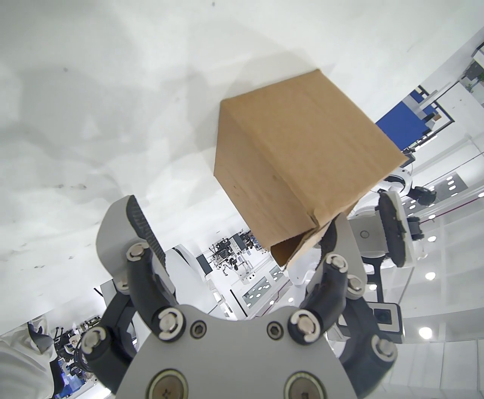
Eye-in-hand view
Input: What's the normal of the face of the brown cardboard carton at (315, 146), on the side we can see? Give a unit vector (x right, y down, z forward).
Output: x=0.14, y=-0.38, z=-0.91
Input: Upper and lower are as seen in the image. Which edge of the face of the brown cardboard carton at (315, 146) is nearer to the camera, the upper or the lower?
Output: Lower.
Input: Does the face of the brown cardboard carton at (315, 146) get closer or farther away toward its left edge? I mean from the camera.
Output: Closer.
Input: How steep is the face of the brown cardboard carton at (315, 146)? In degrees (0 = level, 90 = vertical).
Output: 89 degrees.
